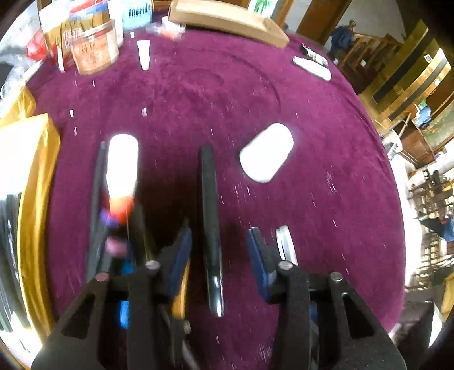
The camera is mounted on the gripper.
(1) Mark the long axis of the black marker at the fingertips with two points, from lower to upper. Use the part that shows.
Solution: (217, 318) and (206, 145)
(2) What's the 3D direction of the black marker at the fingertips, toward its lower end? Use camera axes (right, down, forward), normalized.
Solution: x=0.09, y=0.91, z=-0.41
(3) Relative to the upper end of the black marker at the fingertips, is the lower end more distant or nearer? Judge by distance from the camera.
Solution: Nearer
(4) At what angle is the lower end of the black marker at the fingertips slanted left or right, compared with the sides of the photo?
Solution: Right by 4°
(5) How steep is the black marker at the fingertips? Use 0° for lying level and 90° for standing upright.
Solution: 4°
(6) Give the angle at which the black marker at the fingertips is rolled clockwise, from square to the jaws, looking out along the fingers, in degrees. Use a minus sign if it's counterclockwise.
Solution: -5
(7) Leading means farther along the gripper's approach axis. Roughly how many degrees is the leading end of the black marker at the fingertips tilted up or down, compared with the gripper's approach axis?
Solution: Up by 51°
